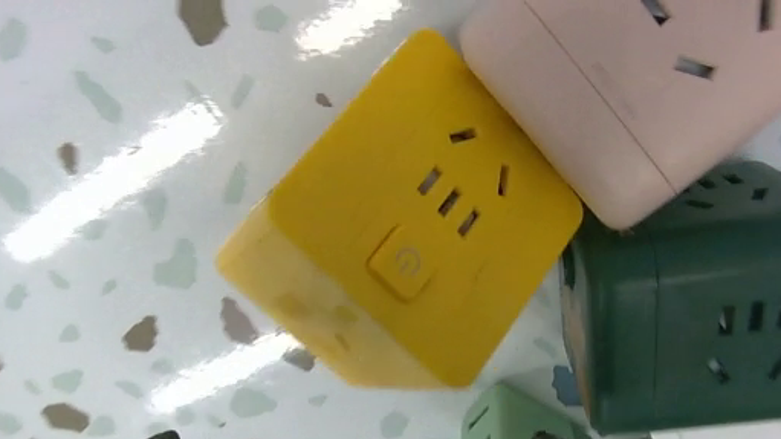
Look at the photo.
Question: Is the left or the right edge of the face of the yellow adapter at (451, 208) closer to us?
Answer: left

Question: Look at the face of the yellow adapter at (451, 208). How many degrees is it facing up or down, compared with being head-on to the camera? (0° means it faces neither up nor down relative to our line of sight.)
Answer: up by 17 degrees

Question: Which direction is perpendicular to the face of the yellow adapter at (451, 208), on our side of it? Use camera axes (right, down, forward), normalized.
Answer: x=0.32, y=-0.26, z=-0.91

